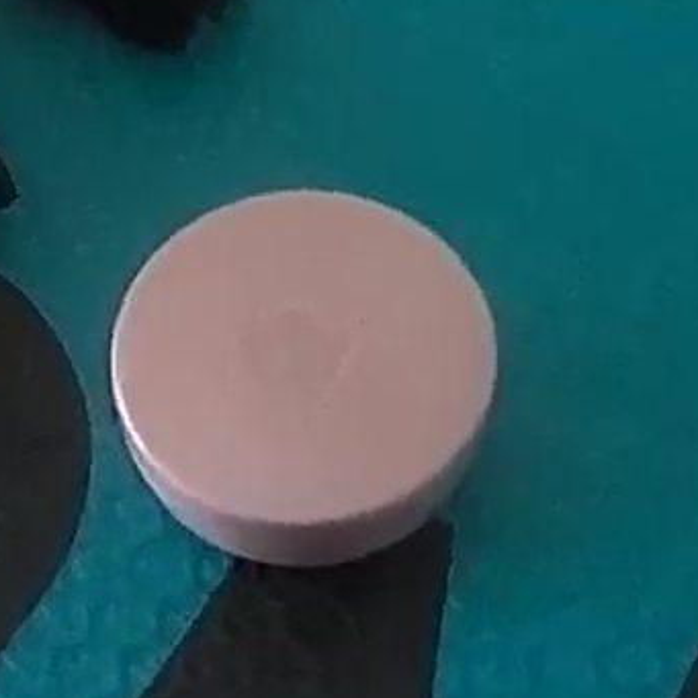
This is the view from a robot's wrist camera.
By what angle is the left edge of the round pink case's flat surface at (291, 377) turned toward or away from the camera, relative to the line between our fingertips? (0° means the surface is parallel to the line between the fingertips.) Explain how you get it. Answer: Normal (right, down, forward): [0.01, -0.34, -0.94]
Line between the fingertips: [1.00, 0.00, 0.02]
Result: 1° away
